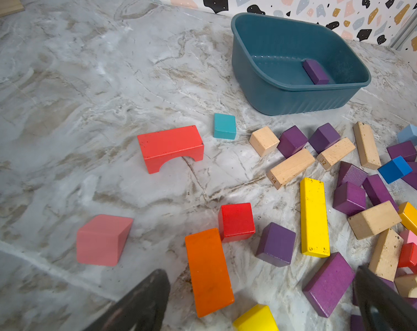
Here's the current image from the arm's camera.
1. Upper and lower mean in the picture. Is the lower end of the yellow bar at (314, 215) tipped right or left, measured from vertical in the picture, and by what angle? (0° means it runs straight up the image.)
4 degrees right
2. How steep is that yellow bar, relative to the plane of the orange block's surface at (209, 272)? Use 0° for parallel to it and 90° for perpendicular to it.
4 degrees
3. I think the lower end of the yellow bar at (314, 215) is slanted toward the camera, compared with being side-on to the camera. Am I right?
yep
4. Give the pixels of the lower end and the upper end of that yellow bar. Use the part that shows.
(317, 257) and (311, 177)
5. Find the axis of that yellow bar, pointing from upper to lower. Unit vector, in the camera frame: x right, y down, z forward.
[-0.19, 0.87, -0.46]
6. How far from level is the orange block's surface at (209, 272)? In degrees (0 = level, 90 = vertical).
3 degrees
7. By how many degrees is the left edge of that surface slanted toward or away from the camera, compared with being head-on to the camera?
2 degrees toward
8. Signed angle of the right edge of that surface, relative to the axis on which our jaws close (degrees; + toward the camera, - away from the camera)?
-16
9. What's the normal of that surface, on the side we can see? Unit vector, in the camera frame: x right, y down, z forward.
[0.03, -0.52, -0.85]
